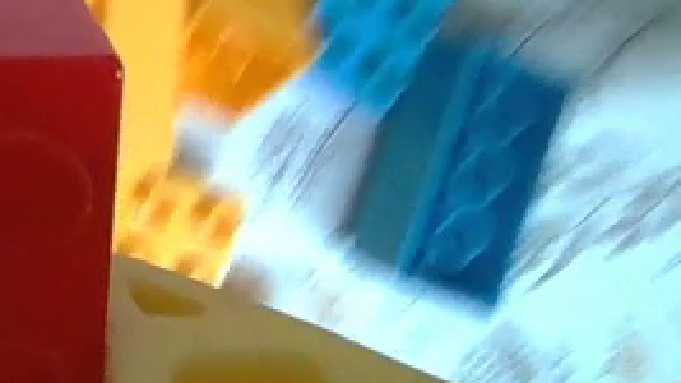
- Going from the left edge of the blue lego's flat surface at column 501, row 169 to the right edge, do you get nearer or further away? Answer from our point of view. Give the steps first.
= Normal (right, down, forward): [0.54, 0.23, -0.81]
Result: Further away
